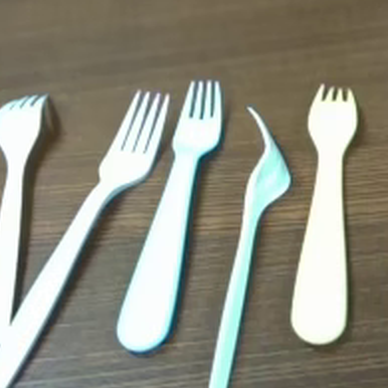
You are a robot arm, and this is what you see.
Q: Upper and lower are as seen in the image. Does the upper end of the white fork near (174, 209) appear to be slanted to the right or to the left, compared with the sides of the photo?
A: Right
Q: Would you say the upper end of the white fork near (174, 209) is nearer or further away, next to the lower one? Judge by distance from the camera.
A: Further away
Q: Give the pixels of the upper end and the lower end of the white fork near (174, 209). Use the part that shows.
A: (209, 80) and (136, 352)
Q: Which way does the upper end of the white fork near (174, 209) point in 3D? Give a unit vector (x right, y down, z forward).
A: x=0.18, y=-0.75, z=0.64
